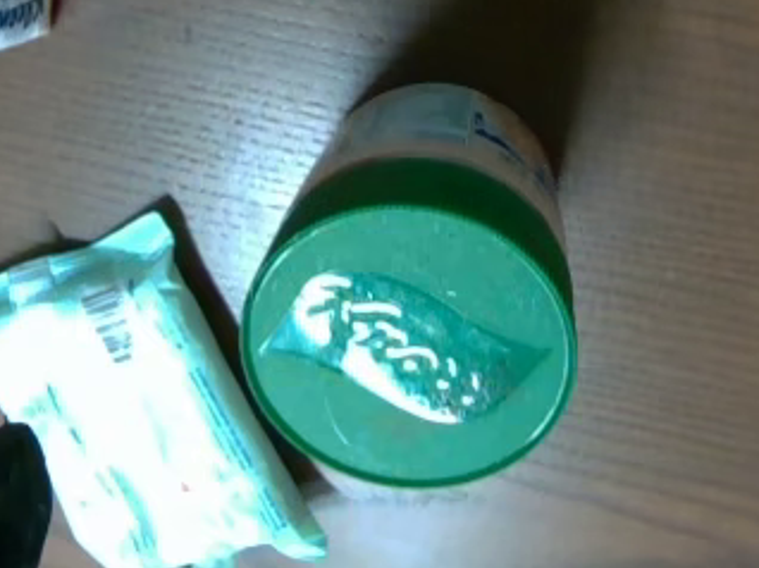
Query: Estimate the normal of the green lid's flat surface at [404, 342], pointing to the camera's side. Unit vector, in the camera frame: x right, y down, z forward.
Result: x=-0.12, y=0.43, z=-0.89
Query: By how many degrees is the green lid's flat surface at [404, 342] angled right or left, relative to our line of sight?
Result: 6 deg left
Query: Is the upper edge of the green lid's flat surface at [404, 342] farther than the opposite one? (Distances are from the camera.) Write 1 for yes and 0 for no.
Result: 0
